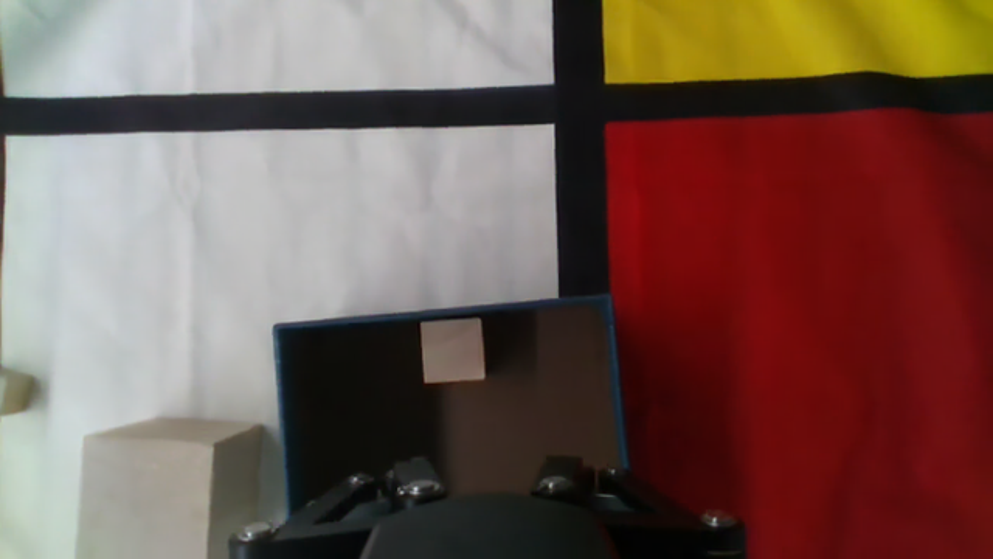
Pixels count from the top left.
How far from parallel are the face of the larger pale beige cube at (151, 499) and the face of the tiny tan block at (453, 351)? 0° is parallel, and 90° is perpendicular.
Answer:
4 degrees
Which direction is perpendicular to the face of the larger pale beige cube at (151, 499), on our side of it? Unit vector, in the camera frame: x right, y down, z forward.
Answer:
(-0.03, -0.06, -1.00)
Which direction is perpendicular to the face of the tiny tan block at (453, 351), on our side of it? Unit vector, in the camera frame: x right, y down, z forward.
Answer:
(-0.06, 0.00, -1.00)
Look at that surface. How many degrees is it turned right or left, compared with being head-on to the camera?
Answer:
7 degrees left
